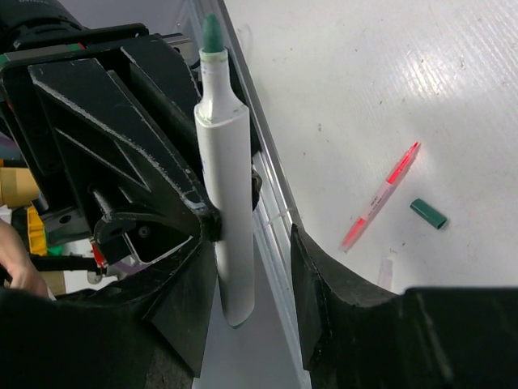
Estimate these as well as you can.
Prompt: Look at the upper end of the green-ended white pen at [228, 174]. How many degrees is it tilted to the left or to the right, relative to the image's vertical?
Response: 6° to the left

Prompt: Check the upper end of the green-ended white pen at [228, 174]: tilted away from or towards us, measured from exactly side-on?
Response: Towards us

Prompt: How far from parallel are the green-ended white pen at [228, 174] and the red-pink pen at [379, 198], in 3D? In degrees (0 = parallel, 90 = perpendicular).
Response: 21°

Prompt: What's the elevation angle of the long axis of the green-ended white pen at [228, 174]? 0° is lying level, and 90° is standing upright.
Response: 20°

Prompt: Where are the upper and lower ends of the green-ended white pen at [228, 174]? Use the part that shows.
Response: [211, 14] and [244, 325]

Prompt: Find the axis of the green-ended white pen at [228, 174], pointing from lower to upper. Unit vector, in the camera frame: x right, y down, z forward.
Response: [-0.03, -0.78, -0.62]

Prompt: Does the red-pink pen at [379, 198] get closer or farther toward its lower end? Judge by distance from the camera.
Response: Farther

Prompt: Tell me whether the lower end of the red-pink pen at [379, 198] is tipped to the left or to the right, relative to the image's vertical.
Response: To the left

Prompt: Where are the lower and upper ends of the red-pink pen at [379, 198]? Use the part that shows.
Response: [342, 250] and [419, 142]

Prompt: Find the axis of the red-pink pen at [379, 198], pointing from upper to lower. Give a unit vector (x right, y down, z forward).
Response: [-0.33, 0.76, 0.57]

